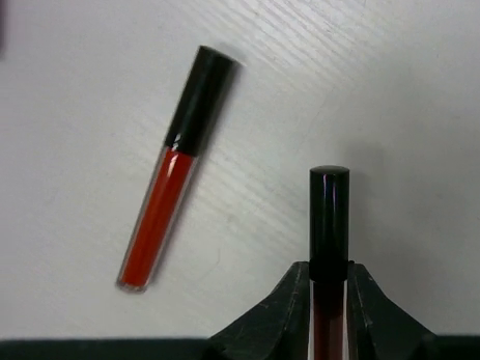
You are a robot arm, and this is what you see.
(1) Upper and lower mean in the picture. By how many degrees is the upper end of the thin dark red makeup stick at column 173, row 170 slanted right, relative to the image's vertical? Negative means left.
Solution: 20
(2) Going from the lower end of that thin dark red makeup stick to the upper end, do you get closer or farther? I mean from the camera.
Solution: closer
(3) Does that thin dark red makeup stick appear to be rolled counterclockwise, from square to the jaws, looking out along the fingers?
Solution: no
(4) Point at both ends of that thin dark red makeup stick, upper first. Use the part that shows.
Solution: column 216, row 51 and column 130, row 291
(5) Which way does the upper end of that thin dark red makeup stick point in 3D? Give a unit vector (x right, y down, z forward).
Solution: (0.37, -0.88, -0.31)
